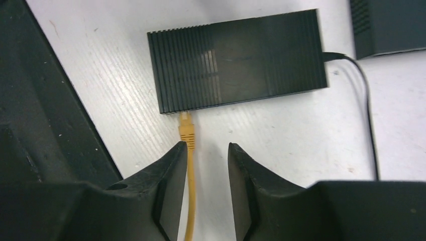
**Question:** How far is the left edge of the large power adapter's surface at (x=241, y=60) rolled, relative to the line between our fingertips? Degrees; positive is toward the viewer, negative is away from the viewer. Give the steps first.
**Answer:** Normal (right, down, forward): [0.04, 0.05, -1.00]
Line between the fingertips: [1.00, 0.00, 0.01]
Result: 2

